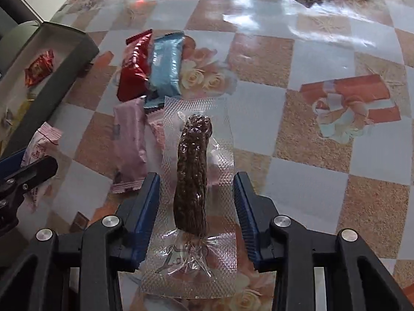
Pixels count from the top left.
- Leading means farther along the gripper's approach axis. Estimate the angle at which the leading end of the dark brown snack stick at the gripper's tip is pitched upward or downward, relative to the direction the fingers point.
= upward by 49 degrees
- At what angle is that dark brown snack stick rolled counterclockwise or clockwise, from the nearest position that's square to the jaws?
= clockwise by 4 degrees
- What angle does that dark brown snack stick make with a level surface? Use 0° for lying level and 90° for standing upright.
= 1 degree
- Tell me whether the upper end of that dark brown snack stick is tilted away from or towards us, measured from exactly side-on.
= away from us
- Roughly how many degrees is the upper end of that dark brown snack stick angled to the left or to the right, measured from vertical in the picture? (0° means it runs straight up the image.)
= to the right by 4 degrees
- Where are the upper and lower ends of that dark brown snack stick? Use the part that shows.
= (195, 114) and (187, 236)
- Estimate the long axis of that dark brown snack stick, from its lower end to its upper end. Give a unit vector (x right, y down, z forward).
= [0.04, -0.96, 0.29]
